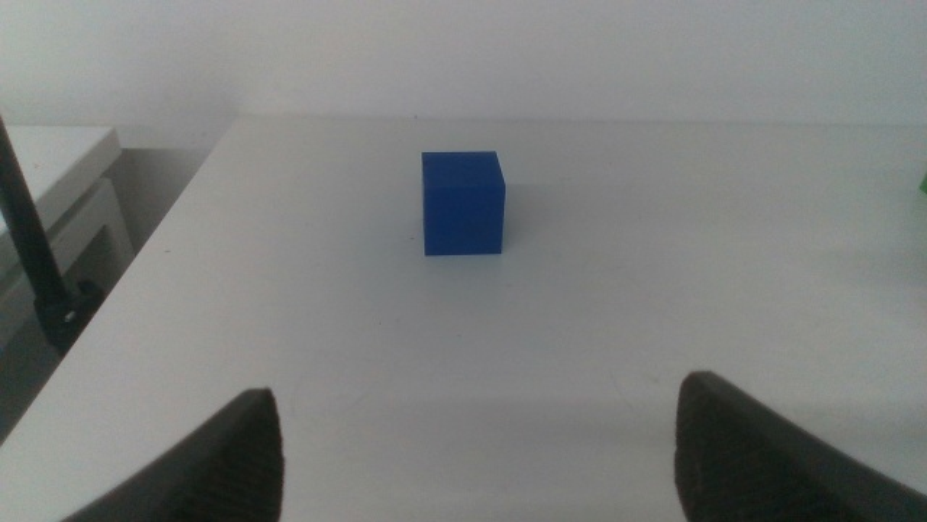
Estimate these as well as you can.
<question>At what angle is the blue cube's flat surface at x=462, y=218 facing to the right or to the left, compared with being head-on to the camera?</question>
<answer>4 deg right</answer>
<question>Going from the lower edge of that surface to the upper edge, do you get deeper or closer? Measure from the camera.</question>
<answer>closer</answer>
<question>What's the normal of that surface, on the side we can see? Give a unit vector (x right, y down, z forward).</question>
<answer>x=0.06, y=0.62, z=-0.78</answer>
